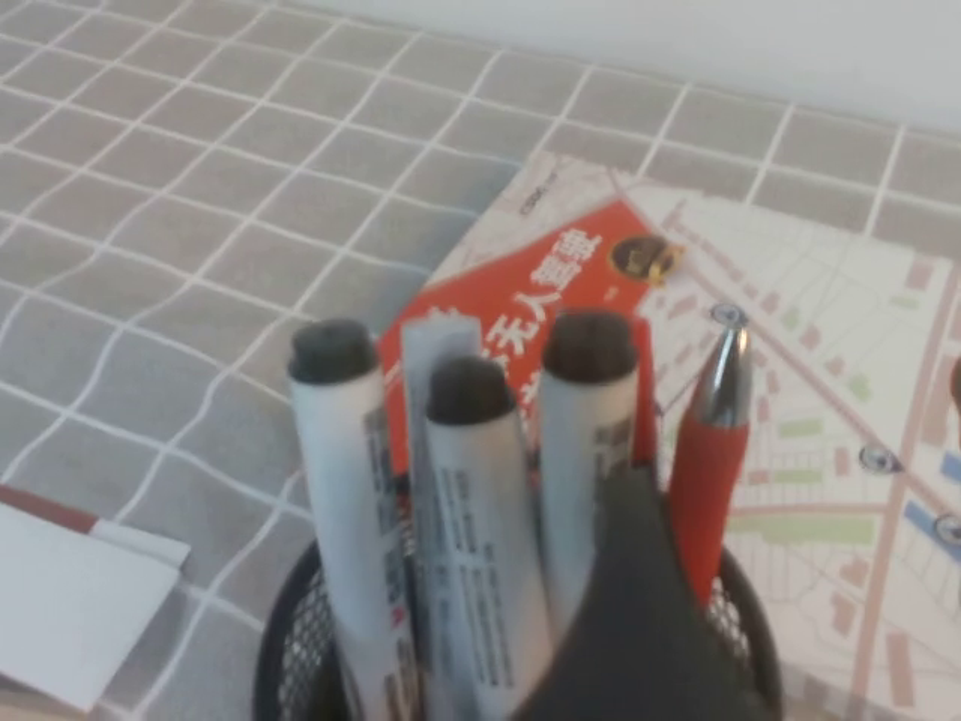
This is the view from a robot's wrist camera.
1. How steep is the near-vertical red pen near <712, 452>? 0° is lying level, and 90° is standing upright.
57°
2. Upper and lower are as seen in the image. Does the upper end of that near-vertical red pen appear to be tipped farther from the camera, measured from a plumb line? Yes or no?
yes
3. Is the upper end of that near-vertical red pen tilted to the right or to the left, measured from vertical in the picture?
right
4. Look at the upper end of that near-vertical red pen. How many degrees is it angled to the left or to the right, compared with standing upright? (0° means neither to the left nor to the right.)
4° right
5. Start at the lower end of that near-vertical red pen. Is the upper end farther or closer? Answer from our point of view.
closer
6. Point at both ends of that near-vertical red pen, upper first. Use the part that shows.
<739, 307> and <685, 600>
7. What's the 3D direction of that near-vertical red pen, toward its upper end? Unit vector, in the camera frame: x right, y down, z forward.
[0.09, -0.95, -0.30]
